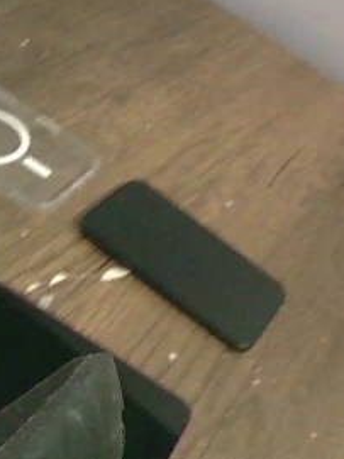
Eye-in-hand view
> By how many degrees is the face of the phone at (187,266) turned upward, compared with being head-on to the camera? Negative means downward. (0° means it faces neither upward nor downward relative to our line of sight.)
38
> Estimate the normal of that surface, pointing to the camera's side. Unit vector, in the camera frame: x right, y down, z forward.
x=0.31, y=-0.62, z=-0.72
